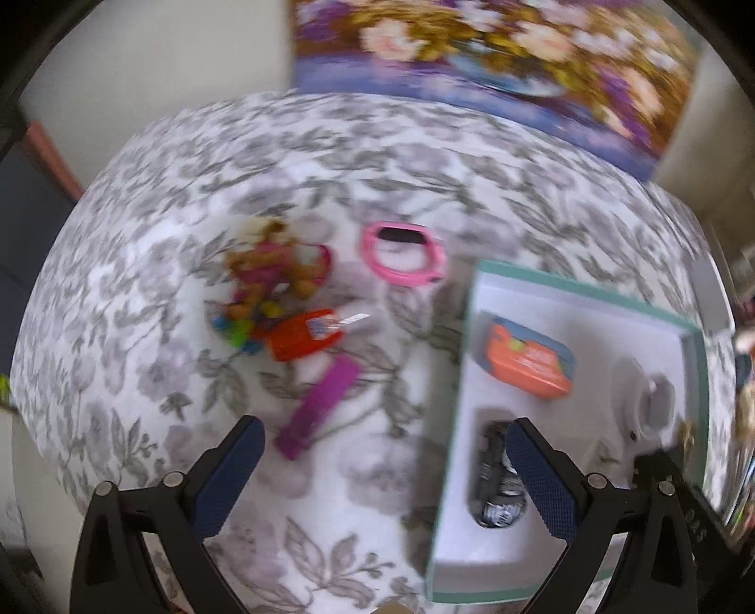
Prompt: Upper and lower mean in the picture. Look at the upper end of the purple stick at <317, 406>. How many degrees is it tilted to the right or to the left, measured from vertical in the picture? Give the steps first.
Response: Ends: upper <353, 358>; lower <282, 454>
Result: right by 37°

